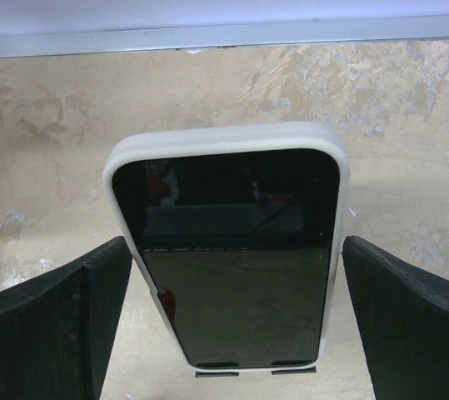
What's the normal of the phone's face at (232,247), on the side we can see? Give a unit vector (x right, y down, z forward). [-0.03, 0.66, -0.75]
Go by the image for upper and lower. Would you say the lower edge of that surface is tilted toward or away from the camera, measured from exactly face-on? away
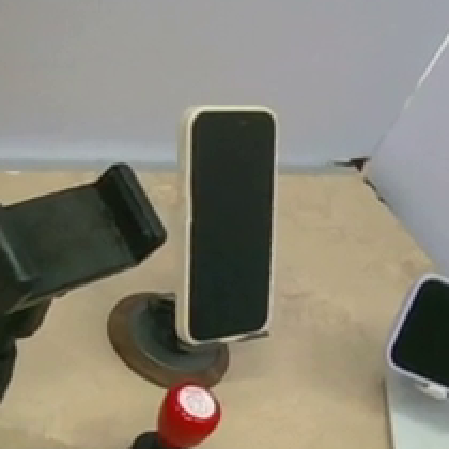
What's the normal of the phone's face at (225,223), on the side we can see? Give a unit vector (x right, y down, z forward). [0.61, 0.11, -0.78]
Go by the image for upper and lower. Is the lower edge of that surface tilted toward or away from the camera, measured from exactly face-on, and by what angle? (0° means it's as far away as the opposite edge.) 8 degrees away
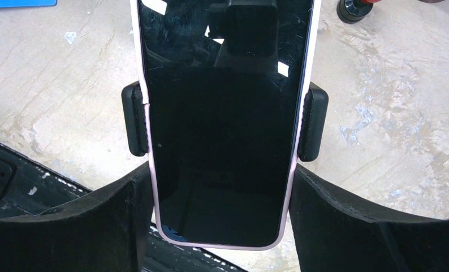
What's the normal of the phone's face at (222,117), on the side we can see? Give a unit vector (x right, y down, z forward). [-0.04, 0.36, -0.93]
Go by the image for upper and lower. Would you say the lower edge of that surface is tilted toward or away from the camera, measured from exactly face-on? away
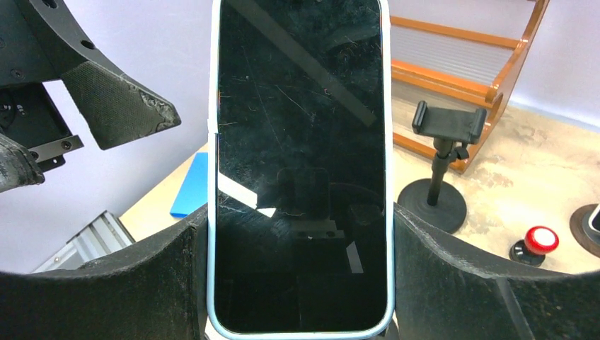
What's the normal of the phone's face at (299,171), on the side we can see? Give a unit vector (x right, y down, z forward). [0.00, -0.10, -1.00]
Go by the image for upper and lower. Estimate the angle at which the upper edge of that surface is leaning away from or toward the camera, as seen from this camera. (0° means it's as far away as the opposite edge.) 5 degrees away
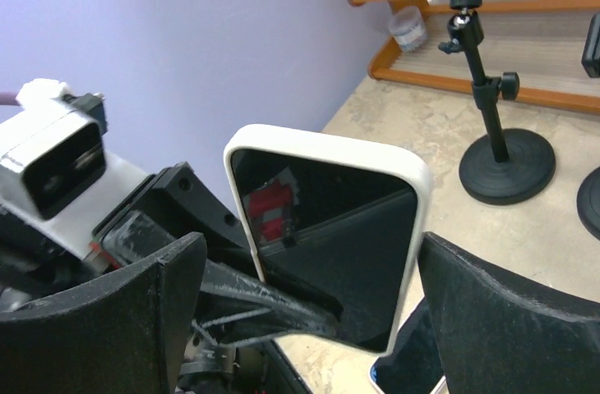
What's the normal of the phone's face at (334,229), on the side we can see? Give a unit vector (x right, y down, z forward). [-0.37, 0.67, -0.64]
